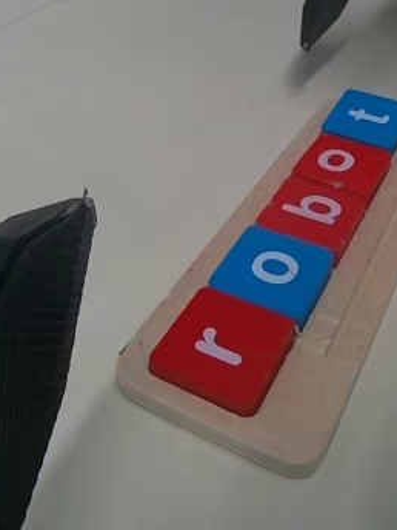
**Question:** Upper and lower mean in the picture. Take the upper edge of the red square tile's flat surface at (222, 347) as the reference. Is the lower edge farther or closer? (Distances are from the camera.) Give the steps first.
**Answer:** Normal (right, down, forward): (-0.08, -0.68, -0.73)
Result: closer

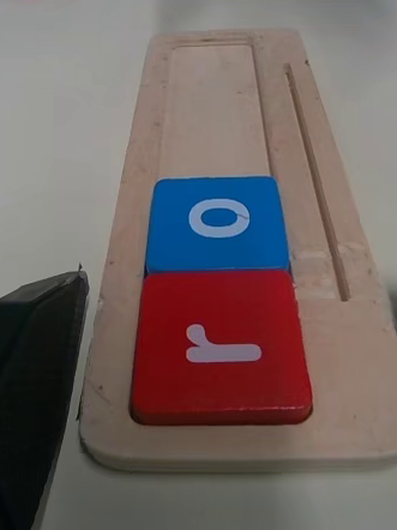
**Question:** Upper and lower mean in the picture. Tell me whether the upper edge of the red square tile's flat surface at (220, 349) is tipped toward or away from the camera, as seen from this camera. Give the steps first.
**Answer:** Normal (right, down, forward): (-0.06, -0.62, -0.78)
Result: away from the camera

